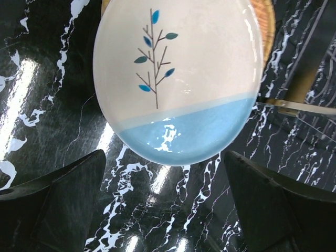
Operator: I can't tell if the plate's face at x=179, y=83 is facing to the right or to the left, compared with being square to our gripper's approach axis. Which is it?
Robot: to the right
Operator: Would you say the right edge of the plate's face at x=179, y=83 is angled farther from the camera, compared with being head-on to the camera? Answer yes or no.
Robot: yes
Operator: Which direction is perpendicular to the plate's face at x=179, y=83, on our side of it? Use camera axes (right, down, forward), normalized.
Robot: x=0.45, y=0.25, z=-0.85
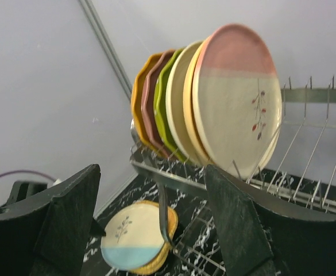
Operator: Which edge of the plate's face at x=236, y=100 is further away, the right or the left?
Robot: the right edge
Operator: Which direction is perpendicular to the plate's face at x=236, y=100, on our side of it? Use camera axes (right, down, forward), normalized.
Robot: x=0.66, y=-0.01, z=-0.75
